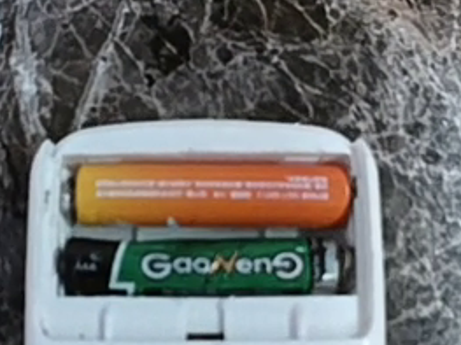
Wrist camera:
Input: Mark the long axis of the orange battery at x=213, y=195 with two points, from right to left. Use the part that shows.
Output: x=351, y=198 and x=74, y=195
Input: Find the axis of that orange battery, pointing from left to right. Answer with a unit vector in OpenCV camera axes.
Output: x=1.00, y=0.01, z=0.06
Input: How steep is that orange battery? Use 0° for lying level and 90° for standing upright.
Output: 1°
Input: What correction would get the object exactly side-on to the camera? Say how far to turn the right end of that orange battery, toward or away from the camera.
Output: turn it toward the camera by 2°
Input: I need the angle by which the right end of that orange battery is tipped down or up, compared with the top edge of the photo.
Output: down by 1°
